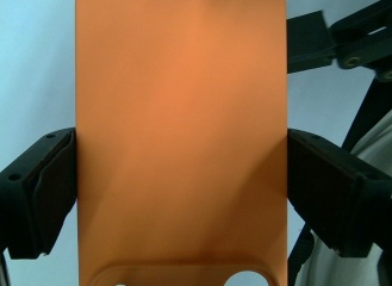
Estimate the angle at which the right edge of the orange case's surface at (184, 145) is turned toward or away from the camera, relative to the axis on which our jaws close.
2° away.
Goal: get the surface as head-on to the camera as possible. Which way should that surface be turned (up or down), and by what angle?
Turn it 1° up.
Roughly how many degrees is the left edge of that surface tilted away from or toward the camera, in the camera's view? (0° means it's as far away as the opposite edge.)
6° toward.
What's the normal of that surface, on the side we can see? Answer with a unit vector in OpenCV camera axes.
(0.15, 0.01, -0.99)
